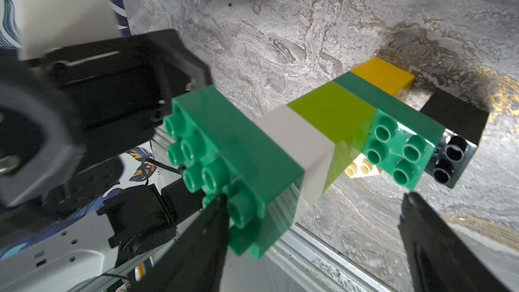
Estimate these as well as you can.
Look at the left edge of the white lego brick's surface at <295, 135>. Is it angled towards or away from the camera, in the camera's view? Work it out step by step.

Normal (right, down, forward): x=0.09, y=-0.69, z=-0.72
Result: Towards

